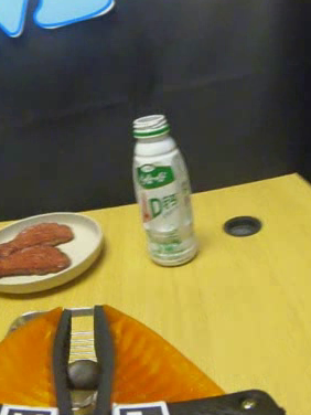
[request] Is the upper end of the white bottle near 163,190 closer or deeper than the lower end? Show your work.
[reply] Ends: upper 150,115; lower 173,265
Axis, lower to upper (right, down, forward): (-0.13, -0.92, -0.36)
Result: Closer.
